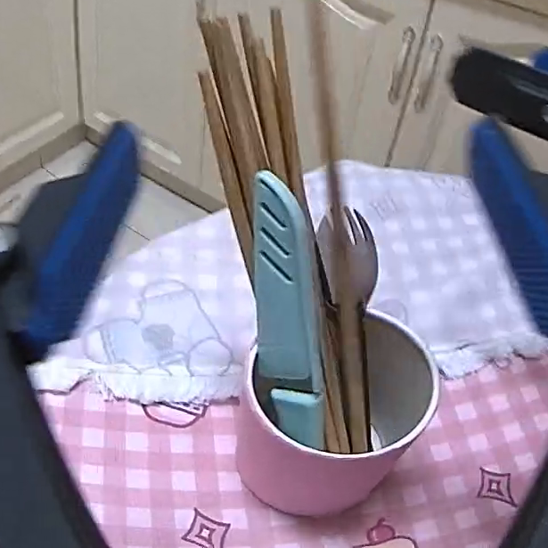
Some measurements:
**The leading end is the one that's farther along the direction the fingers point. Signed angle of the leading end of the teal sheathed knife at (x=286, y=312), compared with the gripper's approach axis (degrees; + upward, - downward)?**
74

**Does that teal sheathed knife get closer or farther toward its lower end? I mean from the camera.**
Farther

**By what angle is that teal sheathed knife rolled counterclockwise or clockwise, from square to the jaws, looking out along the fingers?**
CCW by 3 deg

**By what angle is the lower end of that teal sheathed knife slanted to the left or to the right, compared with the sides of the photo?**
Right by 4 deg

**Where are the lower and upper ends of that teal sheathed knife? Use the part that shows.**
(x=297, y=451) and (x=277, y=170)

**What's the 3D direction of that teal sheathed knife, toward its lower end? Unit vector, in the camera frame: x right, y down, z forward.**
[0.06, 0.87, 0.48]

